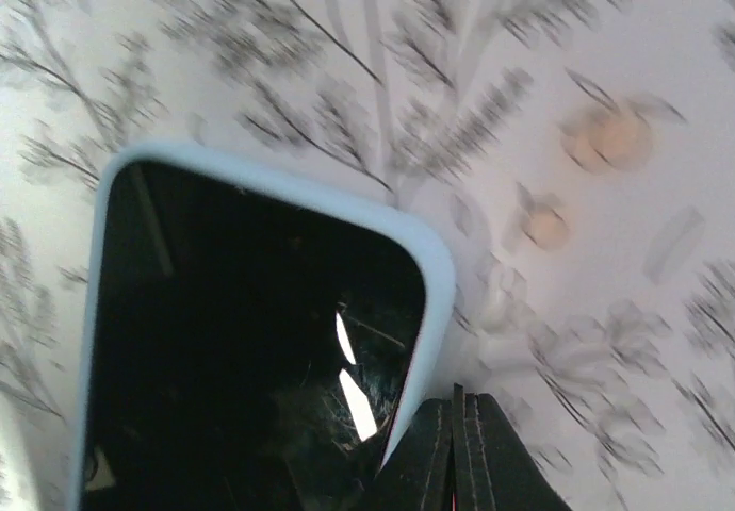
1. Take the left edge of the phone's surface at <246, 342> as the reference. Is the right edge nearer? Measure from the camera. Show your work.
Normal (right, down, forward): x=-0.39, y=0.18, z=-0.90
Result: yep
